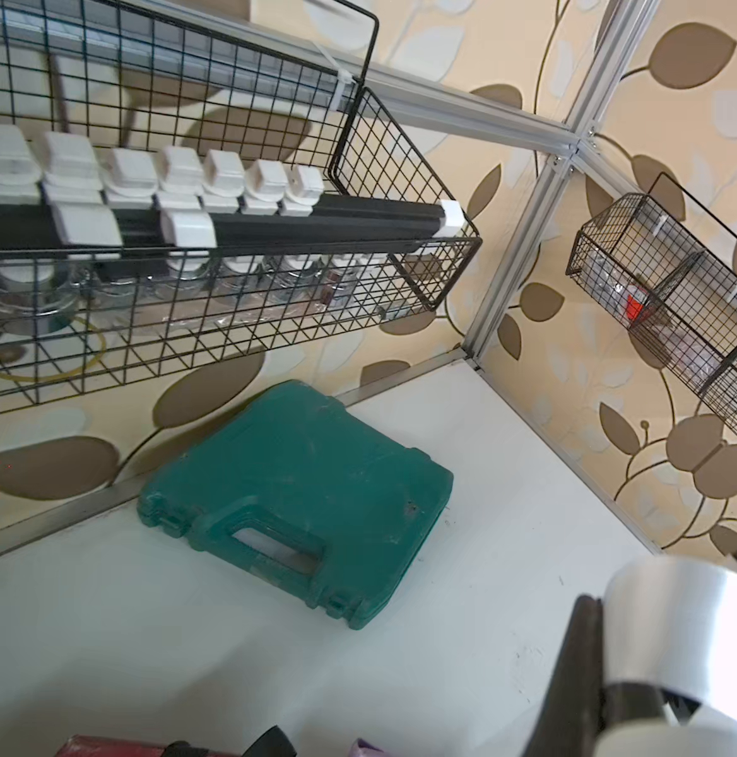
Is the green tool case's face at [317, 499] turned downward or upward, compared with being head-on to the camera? upward
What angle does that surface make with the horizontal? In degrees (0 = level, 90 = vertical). 2°
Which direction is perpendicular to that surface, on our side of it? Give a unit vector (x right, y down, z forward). (0.20, -0.65, -0.73)
